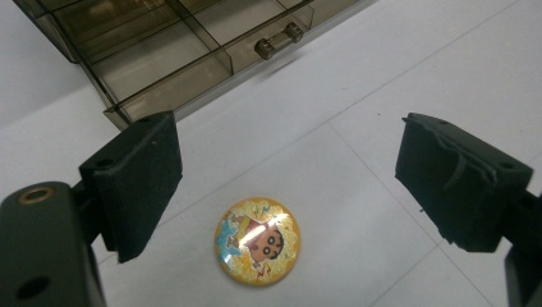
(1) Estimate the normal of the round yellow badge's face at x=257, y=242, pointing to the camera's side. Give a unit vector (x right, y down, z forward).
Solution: x=0.02, y=-0.42, z=-0.91
